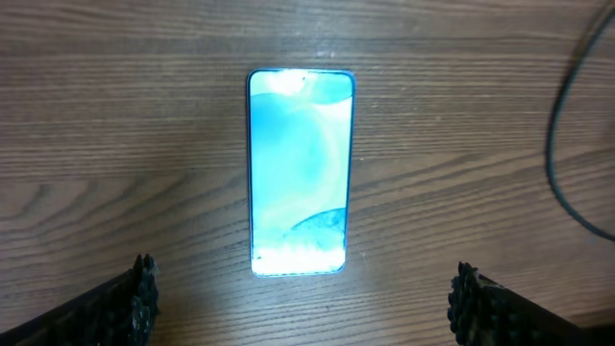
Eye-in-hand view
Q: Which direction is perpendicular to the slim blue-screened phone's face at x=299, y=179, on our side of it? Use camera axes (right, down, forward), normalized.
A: [0.15, 0.25, -0.96]
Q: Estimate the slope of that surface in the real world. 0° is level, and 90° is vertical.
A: 0 deg
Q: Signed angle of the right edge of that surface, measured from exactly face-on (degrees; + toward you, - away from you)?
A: -7
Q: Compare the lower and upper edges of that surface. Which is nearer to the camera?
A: Upper
